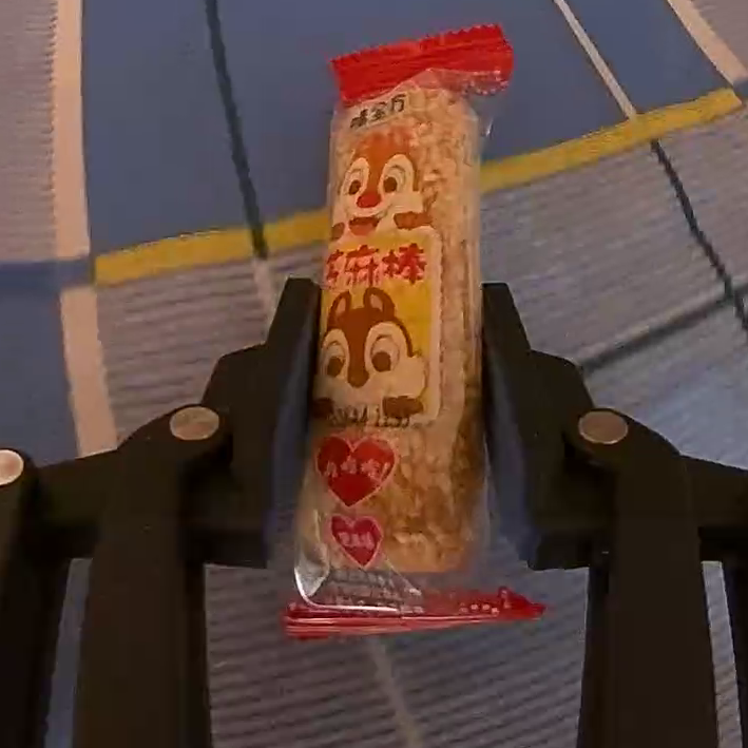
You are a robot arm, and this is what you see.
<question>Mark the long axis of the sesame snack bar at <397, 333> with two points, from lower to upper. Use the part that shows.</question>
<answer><380, 640> and <412, 20></answer>
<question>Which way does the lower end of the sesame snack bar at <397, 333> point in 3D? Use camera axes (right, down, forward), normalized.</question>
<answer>(-0.06, 0.96, -0.28)</answer>
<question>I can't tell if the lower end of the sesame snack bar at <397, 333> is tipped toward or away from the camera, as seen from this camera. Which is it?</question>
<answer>Toward the camera.</answer>
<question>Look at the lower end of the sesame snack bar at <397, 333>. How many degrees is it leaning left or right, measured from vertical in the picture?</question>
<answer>Left by 3 degrees.</answer>
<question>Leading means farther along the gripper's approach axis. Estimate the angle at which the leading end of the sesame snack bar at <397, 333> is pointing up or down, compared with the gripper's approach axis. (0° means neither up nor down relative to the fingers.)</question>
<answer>Up by 37 degrees.</answer>
